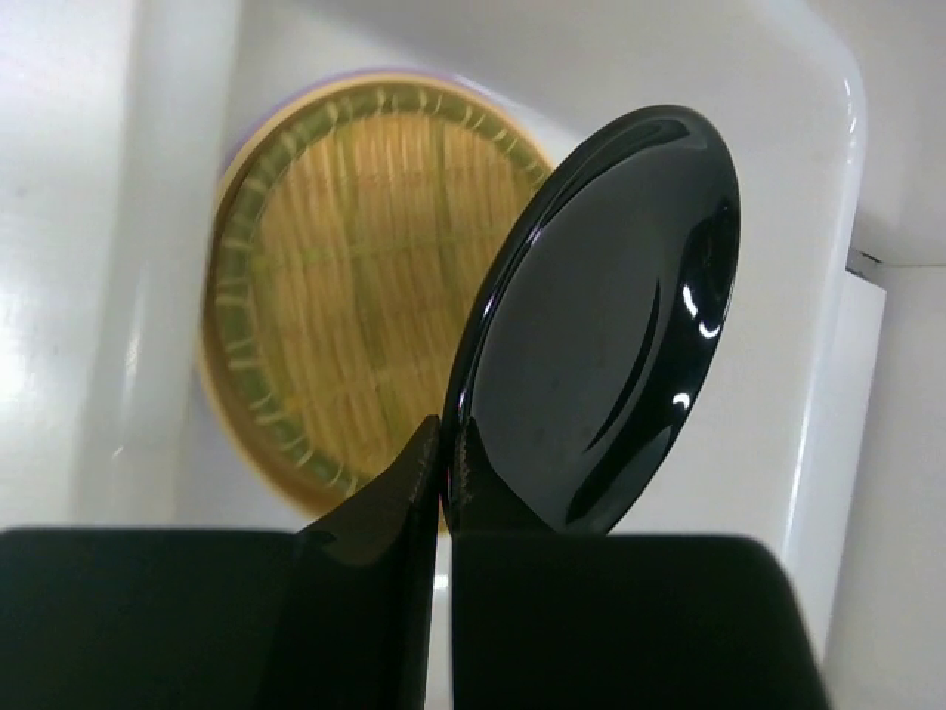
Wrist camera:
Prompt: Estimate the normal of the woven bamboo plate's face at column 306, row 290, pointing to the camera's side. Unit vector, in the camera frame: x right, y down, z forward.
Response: [0.73, 0.08, -0.68]

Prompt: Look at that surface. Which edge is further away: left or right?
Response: Right.

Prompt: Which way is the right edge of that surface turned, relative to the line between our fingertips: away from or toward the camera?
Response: Away.

